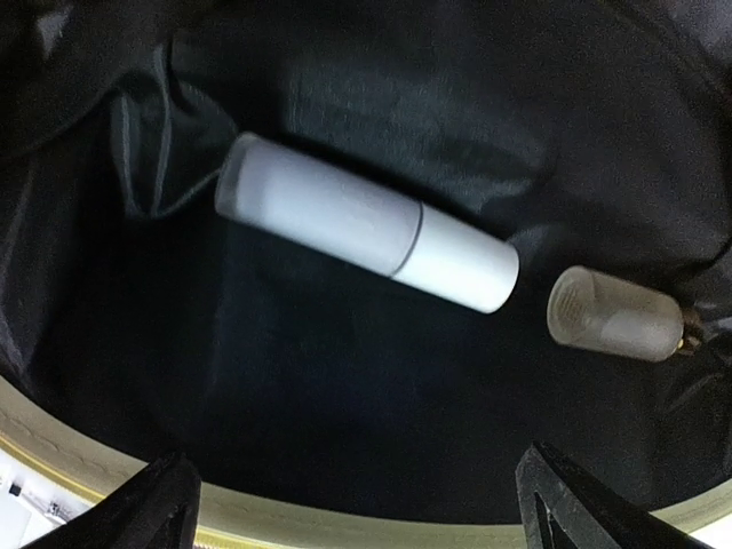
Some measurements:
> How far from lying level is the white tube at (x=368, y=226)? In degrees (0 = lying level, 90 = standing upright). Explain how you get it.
Ends: right (x=511, y=292); left (x=223, y=166)
Axis, left to right (right, down, forward): (0.90, 0.37, 0.22)
Up: (-0.03, 0.54, -0.84)
Result: 0 degrees.
